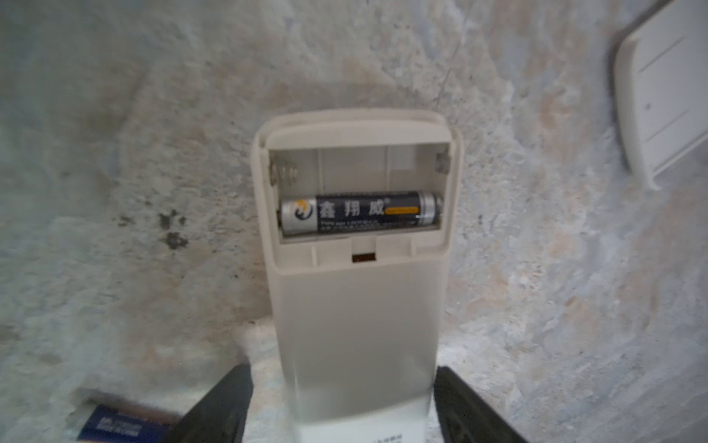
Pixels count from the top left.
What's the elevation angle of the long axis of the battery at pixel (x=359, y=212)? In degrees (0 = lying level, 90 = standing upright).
1 degree
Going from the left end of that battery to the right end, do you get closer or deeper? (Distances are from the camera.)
deeper
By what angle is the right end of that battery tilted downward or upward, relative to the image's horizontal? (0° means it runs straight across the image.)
up by 3 degrees
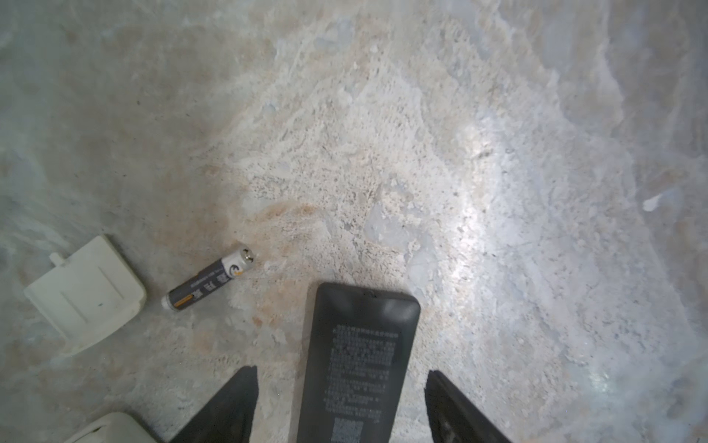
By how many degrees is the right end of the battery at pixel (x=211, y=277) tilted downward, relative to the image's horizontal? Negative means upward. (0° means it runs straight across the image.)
-33
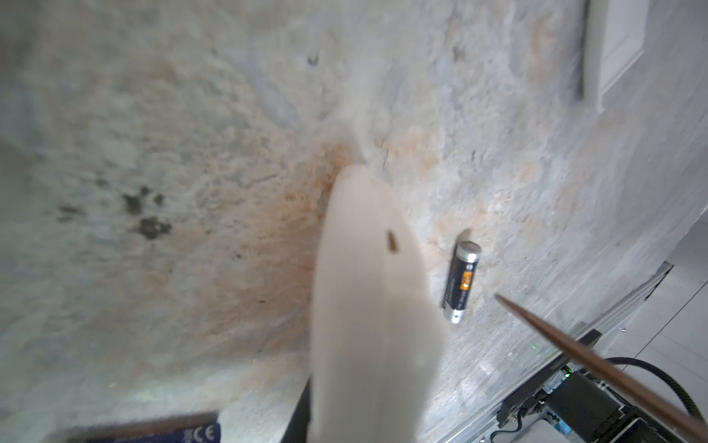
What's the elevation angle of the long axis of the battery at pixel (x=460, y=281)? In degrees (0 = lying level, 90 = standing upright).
3 degrees
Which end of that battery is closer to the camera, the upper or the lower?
upper
